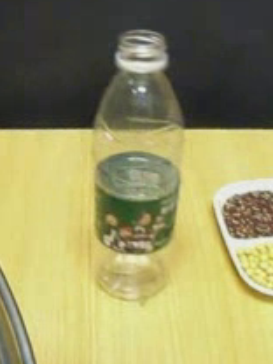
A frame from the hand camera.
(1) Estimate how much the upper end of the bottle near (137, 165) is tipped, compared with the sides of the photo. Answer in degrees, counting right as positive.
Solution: 2
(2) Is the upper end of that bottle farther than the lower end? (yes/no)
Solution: no
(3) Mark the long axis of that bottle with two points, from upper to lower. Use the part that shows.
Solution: (141, 30) and (130, 299)
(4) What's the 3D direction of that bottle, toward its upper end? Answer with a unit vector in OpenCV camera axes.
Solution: [0.03, -0.88, -0.47]
